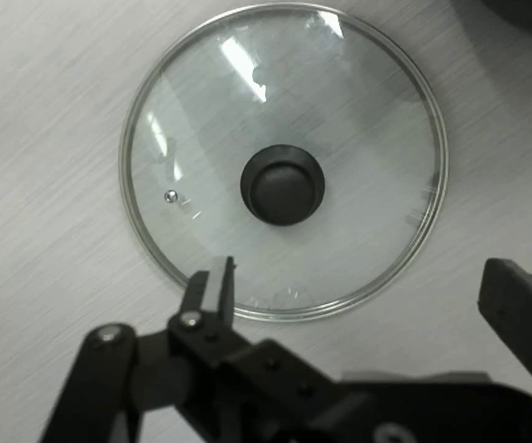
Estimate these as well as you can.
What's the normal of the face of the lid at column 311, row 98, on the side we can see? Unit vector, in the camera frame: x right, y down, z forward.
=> (-0.11, 0.32, -0.94)
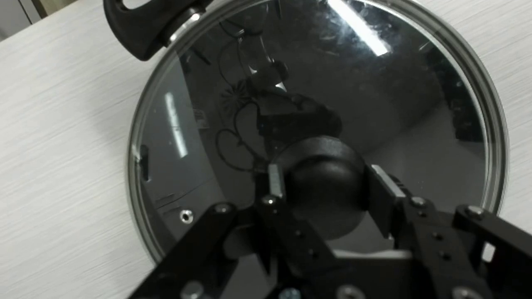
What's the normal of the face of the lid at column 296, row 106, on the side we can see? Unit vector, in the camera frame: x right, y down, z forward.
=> (-0.07, 0.15, -0.99)
